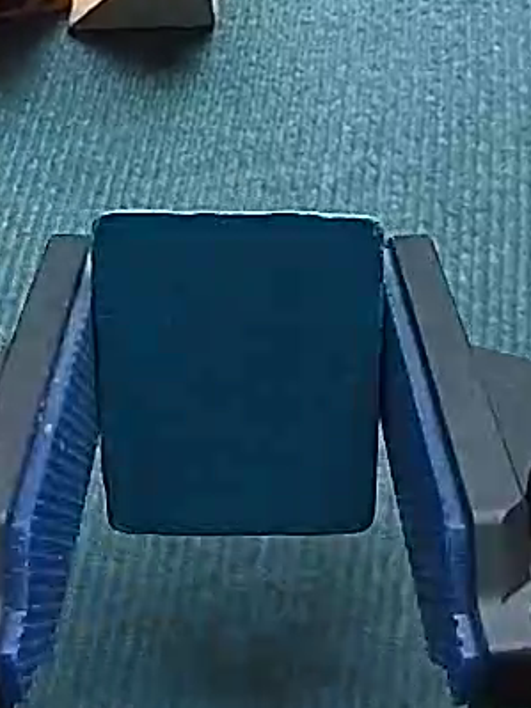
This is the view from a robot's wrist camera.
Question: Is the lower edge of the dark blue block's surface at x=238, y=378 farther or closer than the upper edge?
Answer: Farther.

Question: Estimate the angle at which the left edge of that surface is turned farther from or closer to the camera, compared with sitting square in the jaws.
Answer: Farther by 1 deg.

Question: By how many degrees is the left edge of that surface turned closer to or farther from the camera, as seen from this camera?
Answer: Farther by 2 deg.

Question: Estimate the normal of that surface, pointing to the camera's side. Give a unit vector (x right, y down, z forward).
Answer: x=0.00, y=0.38, z=-0.93

